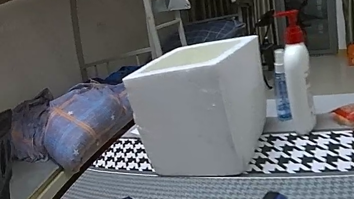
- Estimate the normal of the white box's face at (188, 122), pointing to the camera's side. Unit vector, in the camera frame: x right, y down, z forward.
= (-0.49, 0.39, -0.78)
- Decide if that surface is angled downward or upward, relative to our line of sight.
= Down.
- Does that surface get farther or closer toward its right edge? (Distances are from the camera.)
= Closer.
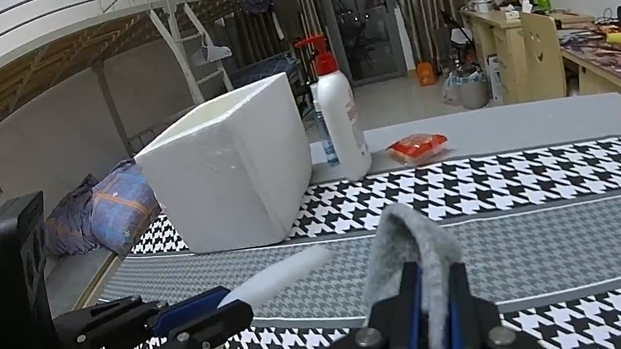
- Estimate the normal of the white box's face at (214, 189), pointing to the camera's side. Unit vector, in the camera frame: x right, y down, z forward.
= (-0.25, 0.52, -0.82)
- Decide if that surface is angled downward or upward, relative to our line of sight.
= Down.
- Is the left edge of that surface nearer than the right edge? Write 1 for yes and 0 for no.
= 0
